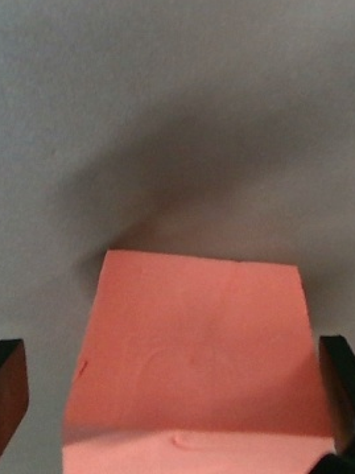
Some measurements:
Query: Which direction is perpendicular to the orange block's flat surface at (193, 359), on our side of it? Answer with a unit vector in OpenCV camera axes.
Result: [0.08, -0.75, -0.65]
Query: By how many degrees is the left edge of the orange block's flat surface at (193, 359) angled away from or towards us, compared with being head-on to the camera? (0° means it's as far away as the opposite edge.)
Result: 7° towards
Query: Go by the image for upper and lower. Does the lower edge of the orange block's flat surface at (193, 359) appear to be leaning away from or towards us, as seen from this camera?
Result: towards
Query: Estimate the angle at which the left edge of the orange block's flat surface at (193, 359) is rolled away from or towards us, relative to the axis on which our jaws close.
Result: 7° towards
